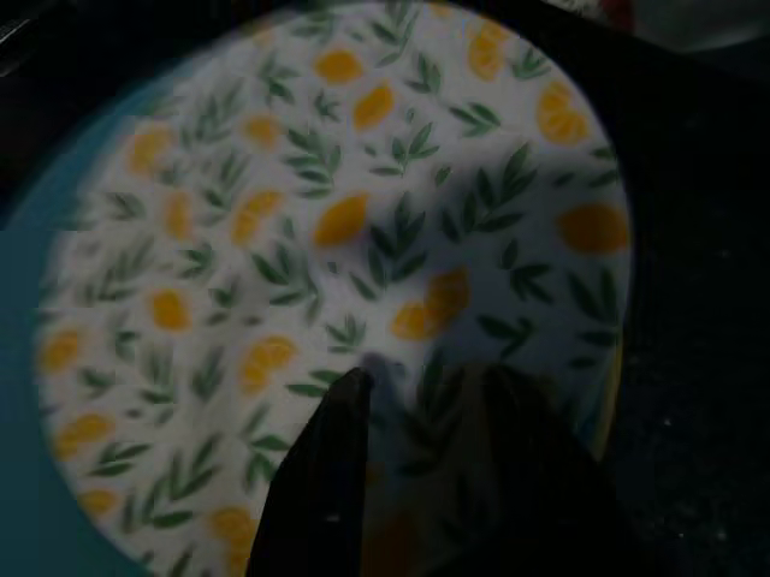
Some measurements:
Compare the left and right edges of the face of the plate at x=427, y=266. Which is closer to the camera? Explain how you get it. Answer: Normal (right, down, forward): [-0.38, -0.33, -0.87]
Result: Right
